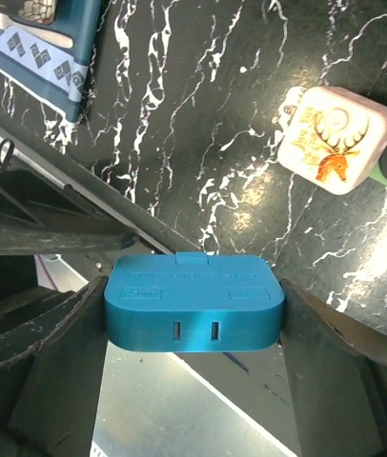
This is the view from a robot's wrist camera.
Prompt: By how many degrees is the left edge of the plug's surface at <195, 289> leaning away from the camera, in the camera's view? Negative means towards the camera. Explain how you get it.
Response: Normal (right, down, forward): [0.04, -0.91, -0.41]
Result: -4

